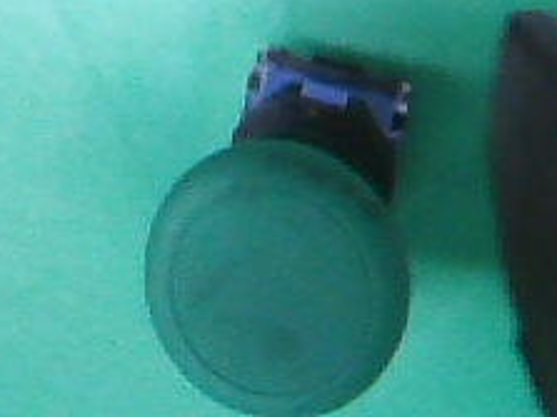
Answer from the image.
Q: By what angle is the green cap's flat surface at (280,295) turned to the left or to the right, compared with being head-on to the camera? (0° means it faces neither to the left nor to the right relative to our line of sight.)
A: left by 9 degrees
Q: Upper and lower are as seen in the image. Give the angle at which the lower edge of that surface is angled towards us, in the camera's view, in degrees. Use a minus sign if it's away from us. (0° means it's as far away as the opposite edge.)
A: -19
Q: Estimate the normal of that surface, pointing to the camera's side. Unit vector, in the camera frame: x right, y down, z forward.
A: (-0.15, 0.27, -0.95)
